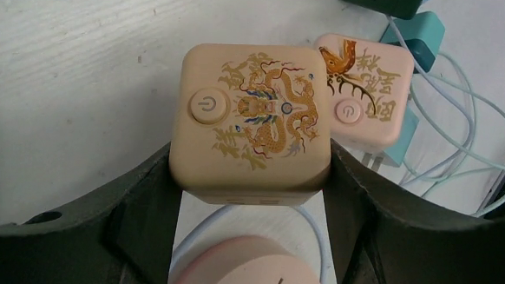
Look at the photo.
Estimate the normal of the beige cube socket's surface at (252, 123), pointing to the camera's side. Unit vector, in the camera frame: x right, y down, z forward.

(-0.01, -0.14, -0.99)

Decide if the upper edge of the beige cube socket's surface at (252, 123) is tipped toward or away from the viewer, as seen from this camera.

Away.

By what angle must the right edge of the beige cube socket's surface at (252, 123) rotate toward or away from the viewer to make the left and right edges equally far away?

Turn it 1 deg away from the viewer.

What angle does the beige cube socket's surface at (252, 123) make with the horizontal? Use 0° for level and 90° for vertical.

35 deg.

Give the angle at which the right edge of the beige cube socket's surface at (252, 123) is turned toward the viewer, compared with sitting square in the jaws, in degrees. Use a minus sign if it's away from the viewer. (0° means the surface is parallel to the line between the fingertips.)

-2

